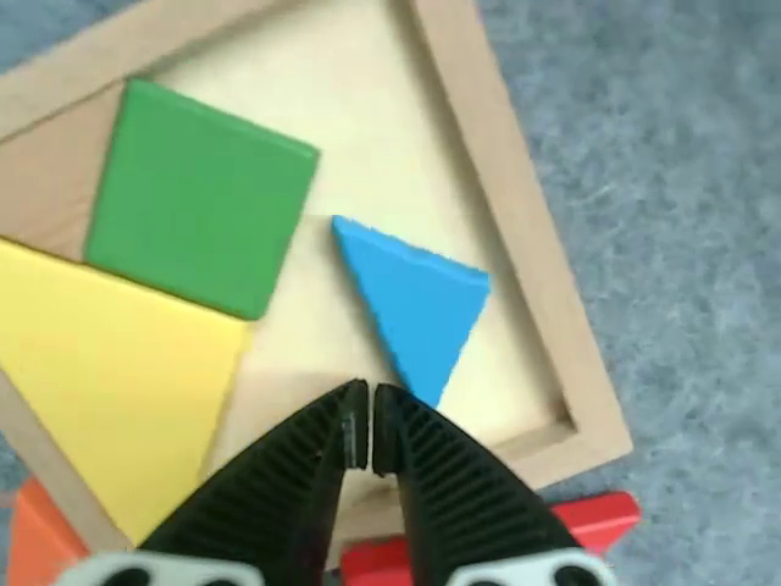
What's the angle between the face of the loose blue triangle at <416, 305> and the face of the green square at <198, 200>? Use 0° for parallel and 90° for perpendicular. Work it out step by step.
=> Normal (right, down, forward): x=-0.03, y=0.31, z=-0.95
Other normal: x=-0.02, y=0.26, z=-0.97
Result: 3 degrees
